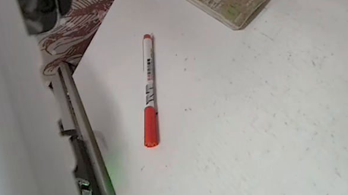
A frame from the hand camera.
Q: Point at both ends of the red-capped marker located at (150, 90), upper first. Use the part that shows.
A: (148, 34) and (152, 147)
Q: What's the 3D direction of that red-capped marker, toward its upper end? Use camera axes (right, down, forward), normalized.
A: x=-0.08, y=-0.79, z=0.61
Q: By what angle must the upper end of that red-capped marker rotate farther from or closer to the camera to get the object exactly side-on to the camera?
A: turn it closer to the camera by 39°
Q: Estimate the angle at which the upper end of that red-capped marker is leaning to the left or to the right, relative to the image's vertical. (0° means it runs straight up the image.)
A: left by 2°
